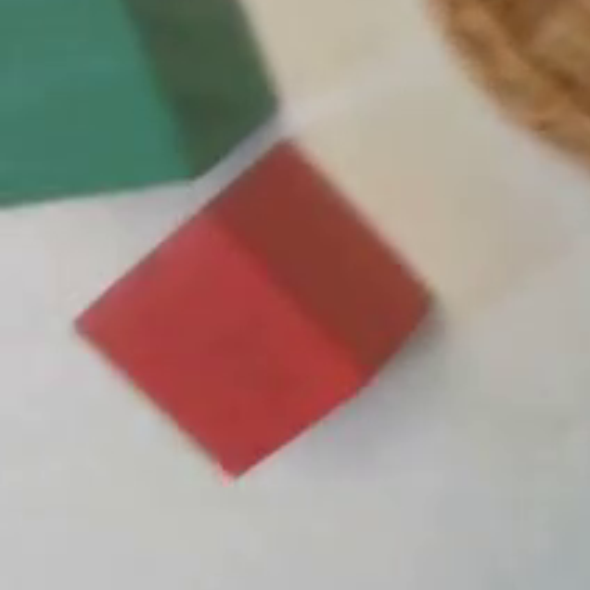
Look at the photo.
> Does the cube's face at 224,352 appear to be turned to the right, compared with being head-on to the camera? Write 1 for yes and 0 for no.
0
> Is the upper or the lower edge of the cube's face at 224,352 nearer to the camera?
upper
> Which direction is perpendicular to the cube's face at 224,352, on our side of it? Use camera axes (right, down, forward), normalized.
x=-0.31, y=0.41, z=-0.86
